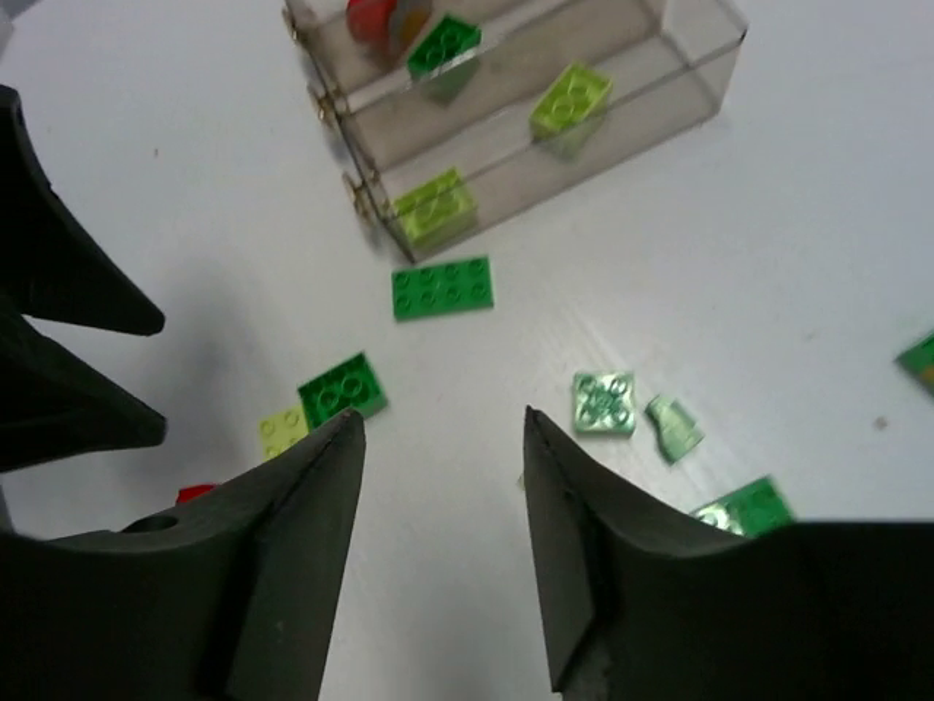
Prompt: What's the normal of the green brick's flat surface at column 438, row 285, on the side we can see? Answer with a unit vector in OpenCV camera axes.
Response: x=-0.21, y=-0.25, z=-0.95

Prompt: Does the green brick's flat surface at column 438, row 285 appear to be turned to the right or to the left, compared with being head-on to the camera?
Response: left

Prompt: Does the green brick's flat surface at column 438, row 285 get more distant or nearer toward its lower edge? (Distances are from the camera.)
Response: nearer

